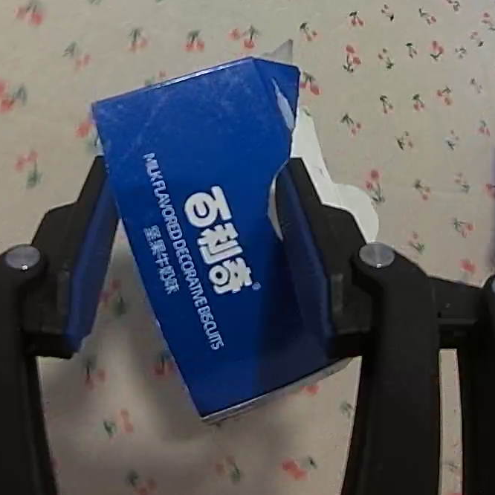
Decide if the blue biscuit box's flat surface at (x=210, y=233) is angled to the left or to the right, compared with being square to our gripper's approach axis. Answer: right
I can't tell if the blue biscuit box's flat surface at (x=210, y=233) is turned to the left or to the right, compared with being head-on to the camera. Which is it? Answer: right
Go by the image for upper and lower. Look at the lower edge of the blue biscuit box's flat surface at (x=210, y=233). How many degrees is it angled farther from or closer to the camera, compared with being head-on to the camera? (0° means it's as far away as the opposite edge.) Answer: farther by 1°
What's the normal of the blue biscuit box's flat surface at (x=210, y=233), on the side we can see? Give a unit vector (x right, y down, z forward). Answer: x=0.24, y=0.04, z=-0.97
